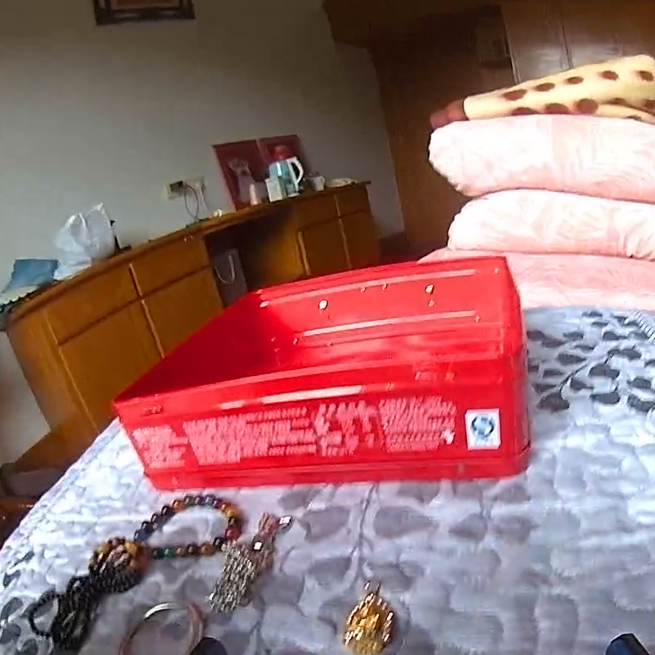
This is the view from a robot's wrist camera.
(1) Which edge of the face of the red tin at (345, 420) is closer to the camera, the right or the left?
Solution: the right edge
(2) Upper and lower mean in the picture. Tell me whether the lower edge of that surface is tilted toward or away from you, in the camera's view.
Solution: away from me
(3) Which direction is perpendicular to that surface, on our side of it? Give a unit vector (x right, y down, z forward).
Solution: [-0.29, 0.33, -0.90]
